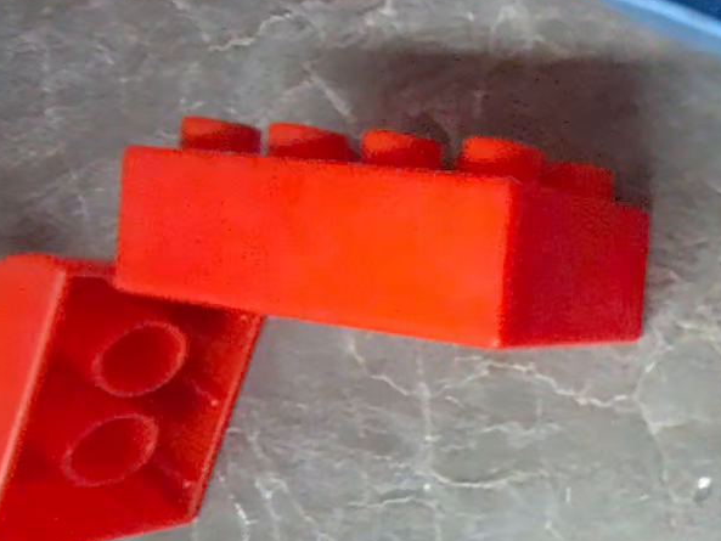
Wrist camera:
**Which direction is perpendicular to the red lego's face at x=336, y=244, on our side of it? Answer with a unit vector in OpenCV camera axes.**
[-0.73, -0.02, -0.68]

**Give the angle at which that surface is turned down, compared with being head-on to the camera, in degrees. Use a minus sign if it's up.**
-3

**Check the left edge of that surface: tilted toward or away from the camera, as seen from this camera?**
Away.

